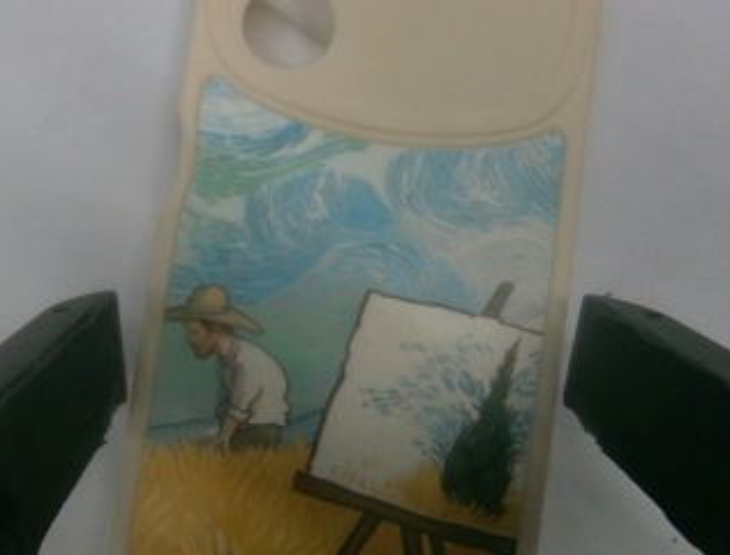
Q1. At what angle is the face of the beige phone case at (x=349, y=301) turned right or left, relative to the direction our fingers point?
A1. Right by 3 deg

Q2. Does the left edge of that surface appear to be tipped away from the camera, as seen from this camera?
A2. No

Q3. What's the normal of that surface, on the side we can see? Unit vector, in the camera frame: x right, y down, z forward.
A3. x=0.19, y=-0.10, z=-0.98

